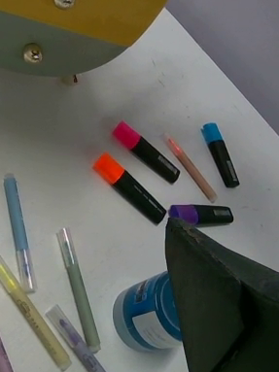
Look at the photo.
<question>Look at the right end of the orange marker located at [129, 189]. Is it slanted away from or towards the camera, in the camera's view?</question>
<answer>Away from the camera.</answer>
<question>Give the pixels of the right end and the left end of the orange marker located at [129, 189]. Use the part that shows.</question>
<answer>[161, 219] and [98, 159]</answer>
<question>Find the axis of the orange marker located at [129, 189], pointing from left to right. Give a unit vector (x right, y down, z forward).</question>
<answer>[0.70, 0.69, 0.19]</answer>
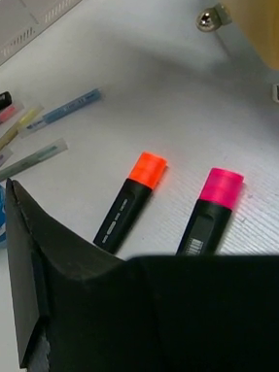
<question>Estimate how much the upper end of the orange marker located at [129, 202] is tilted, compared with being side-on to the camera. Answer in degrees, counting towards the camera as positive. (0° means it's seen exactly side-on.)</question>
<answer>-10</answer>
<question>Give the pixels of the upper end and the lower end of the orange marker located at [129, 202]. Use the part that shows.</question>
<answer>[156, 155] and [102, 249]</answer>
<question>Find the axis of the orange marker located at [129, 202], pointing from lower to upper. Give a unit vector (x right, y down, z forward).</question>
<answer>[0.47, -0.86, 0.21]</answer>
